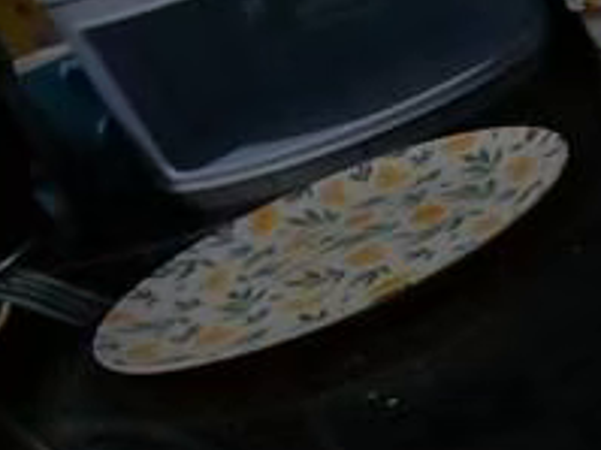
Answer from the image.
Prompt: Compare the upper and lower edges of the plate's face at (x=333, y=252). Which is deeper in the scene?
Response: Upper.

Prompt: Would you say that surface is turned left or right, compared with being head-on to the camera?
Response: Left.

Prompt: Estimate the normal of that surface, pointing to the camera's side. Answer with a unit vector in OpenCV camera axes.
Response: (-0.45, -0.86, -0.24)

